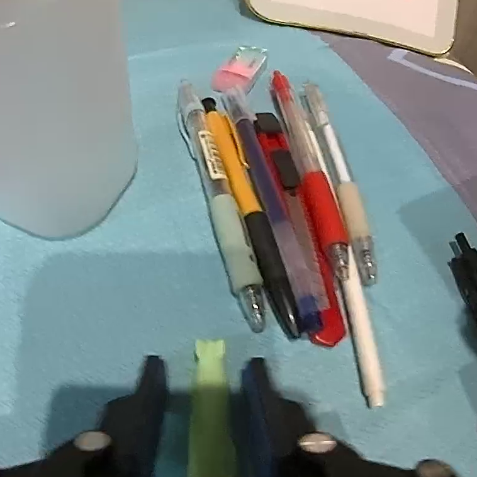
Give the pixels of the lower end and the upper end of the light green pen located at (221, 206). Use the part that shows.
(259, 332) and (182, 82)
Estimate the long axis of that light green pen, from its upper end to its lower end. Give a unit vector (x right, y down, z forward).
[0.26, 0.83, -0.50]
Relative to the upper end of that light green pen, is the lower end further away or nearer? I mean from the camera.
nearer
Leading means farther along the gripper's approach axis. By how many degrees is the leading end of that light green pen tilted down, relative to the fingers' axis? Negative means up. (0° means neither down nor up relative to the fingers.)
-47
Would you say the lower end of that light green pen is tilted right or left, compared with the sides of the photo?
right
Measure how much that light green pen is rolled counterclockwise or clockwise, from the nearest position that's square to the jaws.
17° counterclockwise
